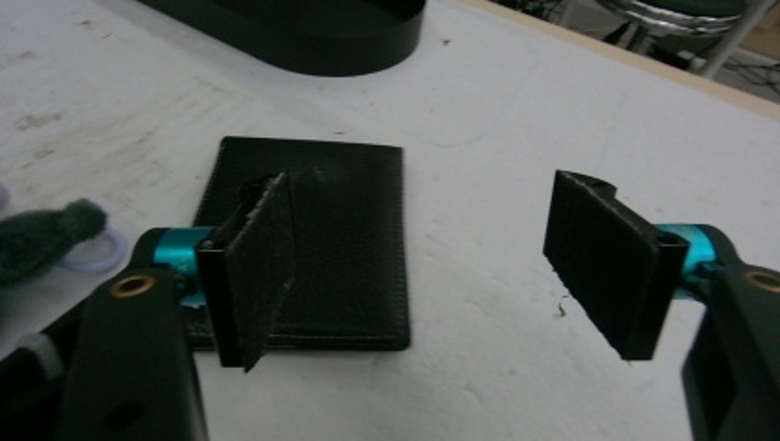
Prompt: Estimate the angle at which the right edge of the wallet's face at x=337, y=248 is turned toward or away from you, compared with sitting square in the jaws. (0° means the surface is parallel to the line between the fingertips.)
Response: 6 degrees away.

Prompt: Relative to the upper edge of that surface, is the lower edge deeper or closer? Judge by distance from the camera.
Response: Closer.

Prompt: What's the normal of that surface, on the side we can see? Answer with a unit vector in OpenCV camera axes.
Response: [0.11, -0.61, -0.79]

